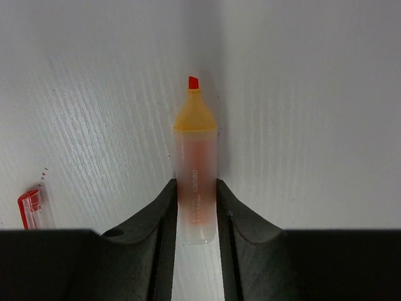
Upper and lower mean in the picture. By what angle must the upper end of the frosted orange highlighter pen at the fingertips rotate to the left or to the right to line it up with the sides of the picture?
Turn it 3 degrees right
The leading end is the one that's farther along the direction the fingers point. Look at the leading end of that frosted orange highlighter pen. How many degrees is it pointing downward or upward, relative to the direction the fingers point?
59 degrees up
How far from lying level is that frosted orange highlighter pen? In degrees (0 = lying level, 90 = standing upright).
5 degrees
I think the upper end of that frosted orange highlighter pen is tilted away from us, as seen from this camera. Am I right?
No
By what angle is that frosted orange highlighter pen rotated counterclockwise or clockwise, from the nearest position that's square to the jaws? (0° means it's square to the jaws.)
2 degrees CCW
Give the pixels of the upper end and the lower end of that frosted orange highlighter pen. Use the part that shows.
(192, 76) and (200, 243)
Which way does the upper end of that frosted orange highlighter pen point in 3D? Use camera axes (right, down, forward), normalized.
(-0.04, -0.95, -0.31)
